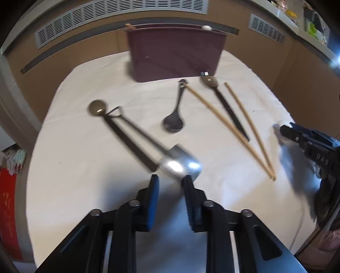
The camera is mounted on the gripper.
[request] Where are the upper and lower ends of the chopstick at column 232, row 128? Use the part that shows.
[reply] column 184, row 84 and column 272, row 178
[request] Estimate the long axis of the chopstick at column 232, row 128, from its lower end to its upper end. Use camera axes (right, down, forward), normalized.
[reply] (-0.52, -0.71, 0.48)
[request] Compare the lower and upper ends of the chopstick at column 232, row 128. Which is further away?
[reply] The upper end.
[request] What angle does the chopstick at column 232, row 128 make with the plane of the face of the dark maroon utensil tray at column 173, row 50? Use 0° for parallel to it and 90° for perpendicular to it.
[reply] 75°.
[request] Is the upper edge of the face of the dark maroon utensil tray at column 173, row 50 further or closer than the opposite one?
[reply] Closer.
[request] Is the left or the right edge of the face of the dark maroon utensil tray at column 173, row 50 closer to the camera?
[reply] The left edge.
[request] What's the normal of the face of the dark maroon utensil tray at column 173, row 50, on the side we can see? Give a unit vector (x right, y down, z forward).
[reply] (0.29, 0.81, -0.52)
